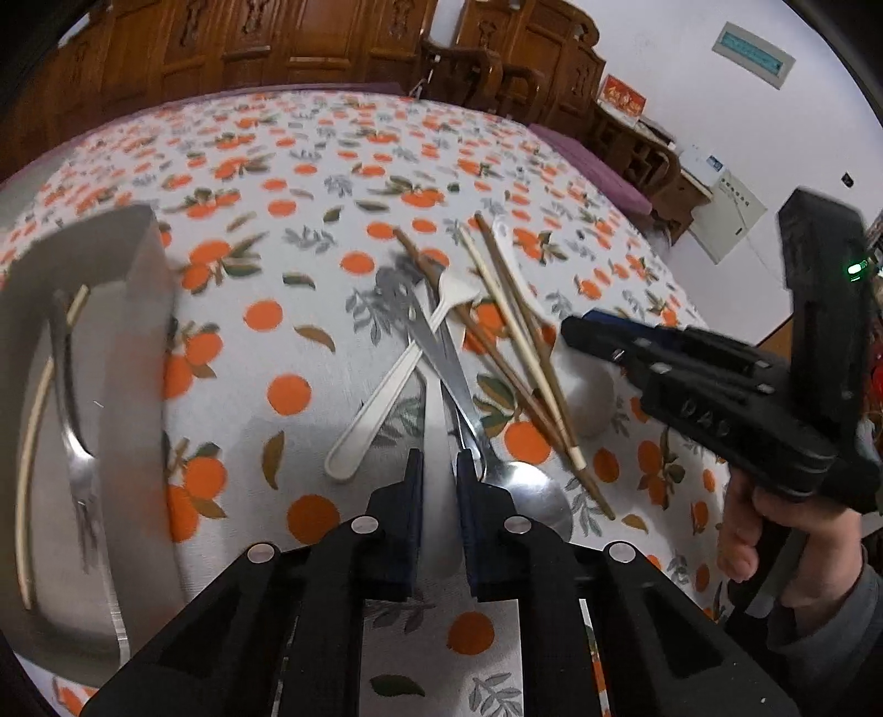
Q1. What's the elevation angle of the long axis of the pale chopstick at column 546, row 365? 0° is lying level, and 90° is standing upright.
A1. 0°.

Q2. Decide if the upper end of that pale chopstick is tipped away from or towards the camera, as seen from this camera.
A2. Away from the camera.

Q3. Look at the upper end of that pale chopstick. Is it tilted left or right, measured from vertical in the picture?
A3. Left.

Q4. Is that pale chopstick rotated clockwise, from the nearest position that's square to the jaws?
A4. No.

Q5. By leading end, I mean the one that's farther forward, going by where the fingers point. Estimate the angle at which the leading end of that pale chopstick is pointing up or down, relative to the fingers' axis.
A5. 46° up.

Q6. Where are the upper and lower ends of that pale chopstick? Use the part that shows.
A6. column 476, row 212 and column 599, row 524

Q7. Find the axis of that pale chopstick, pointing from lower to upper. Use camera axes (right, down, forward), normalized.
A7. x=-0.21, y=-0.84, z=0.51

